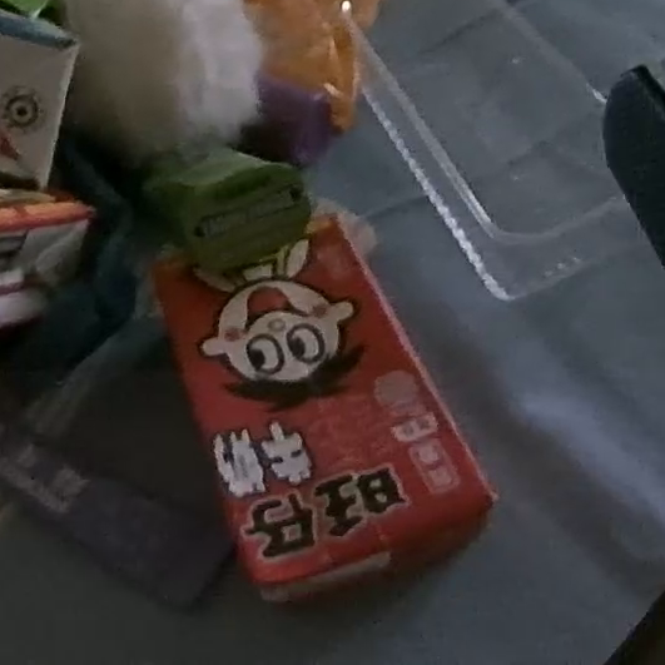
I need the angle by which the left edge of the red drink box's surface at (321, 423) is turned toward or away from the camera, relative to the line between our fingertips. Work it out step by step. Normal (right, down, forward): x=-0.04, y=-0.46, z=-0.89
Line between the fingertips: x=1.00, y=-0.02, z=0.07
Result: away by 5°
